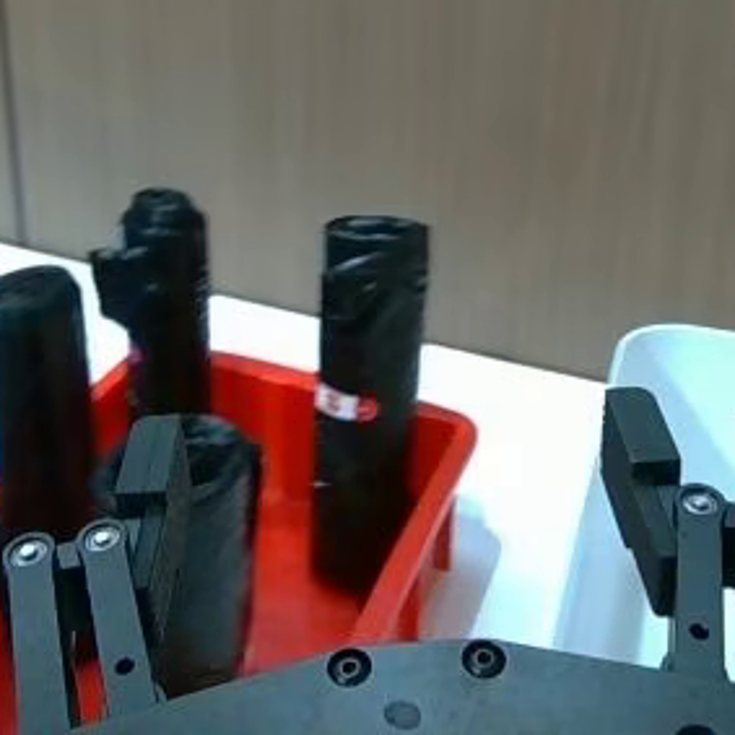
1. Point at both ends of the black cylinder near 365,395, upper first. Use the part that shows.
379,216 and 349,589
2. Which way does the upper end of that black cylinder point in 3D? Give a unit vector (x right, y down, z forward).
[0.07, -0.90, -0.43]
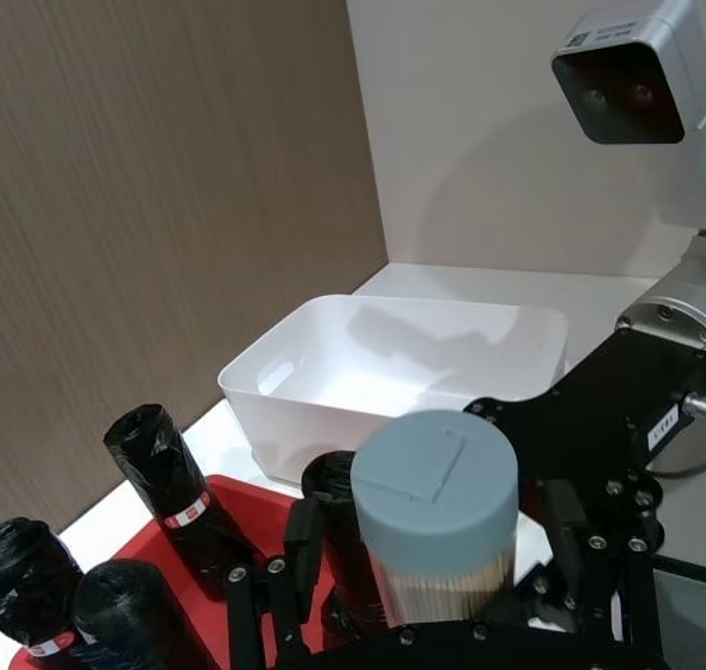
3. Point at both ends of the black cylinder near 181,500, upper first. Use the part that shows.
124,416 and 240,584
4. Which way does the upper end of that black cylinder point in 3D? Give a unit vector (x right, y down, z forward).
[-0.35, -0.84, -0.41]
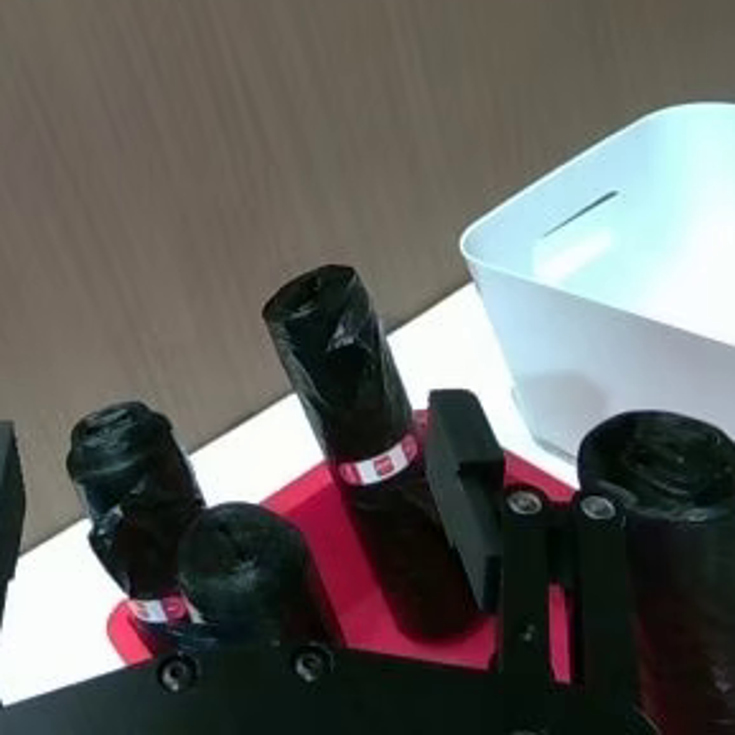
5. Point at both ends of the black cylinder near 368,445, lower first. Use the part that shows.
440,638 and 304,273
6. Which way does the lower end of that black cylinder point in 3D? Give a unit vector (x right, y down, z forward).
[0.31, 0.86, 0.42]
